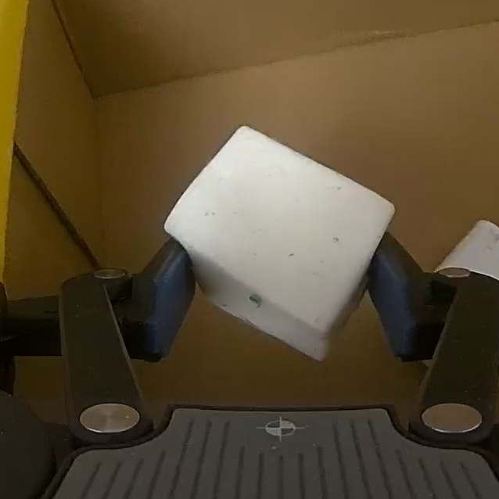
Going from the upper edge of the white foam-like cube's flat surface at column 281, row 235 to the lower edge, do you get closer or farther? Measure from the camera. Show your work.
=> Normal (right, down, forward): [-0.06, -0.37, -0.93]
Result: closer
